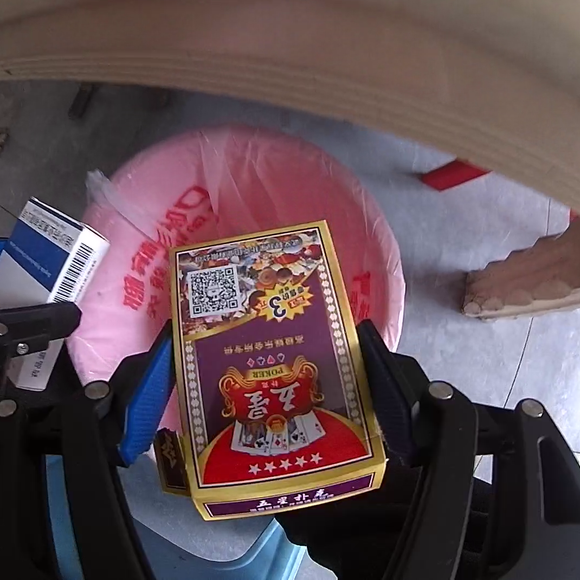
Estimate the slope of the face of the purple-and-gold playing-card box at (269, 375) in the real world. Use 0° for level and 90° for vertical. 15°
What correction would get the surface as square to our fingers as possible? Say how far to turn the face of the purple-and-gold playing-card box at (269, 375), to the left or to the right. Turn it right by 3°
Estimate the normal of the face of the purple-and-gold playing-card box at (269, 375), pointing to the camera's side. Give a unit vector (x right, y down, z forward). [0.03, -0.37, -0.93]
